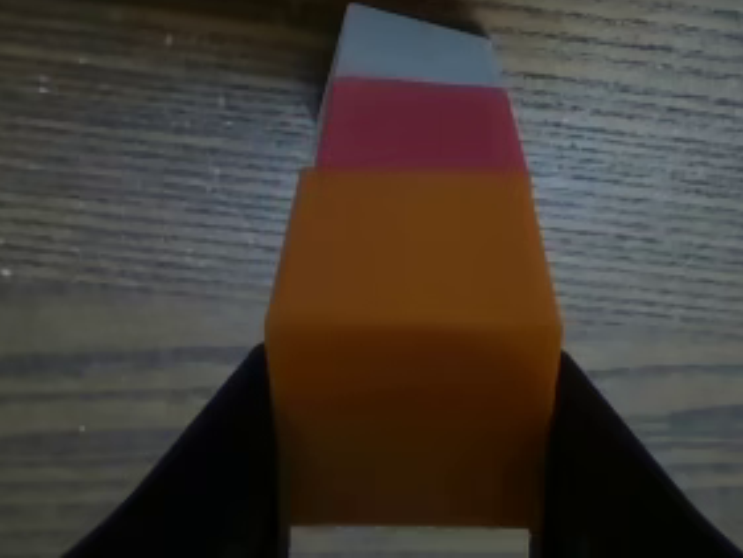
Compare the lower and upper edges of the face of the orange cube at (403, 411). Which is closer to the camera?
The upper edge.

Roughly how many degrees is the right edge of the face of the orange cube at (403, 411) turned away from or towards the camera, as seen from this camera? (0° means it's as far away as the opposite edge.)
Towards the camera by 1°.

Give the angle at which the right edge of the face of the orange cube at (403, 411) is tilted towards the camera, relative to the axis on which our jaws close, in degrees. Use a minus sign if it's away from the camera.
-3

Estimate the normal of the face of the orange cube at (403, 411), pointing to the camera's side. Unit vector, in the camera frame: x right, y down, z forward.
x=-0.04, y=0.50, z=-0.87

